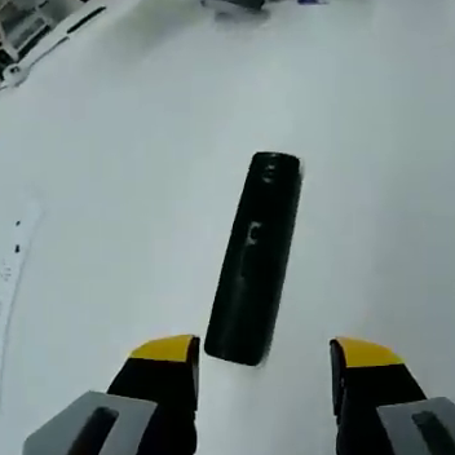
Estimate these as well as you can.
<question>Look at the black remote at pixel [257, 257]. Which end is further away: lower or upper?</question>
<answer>Upper</answer>
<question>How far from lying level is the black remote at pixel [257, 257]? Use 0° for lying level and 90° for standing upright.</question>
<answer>1°</answer>
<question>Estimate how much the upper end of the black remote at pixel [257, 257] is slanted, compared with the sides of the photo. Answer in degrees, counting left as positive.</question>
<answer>-13</answer>
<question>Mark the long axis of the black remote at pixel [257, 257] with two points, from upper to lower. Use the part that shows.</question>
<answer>[281, 152] and [233, 361]</answer>
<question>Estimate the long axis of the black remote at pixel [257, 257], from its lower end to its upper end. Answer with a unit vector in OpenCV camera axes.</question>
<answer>[0.26, -0.93, 0.26]</answer>
